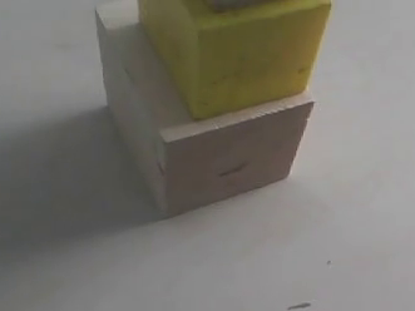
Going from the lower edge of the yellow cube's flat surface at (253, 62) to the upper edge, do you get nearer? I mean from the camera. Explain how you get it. Normal (right, down, forward): [0.38, 0.79, -0.48]
Result: yep
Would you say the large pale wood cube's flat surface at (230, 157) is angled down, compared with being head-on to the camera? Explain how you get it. Normal (right, down, forward): [0.40, 0.79, -0.45]
Result: yep
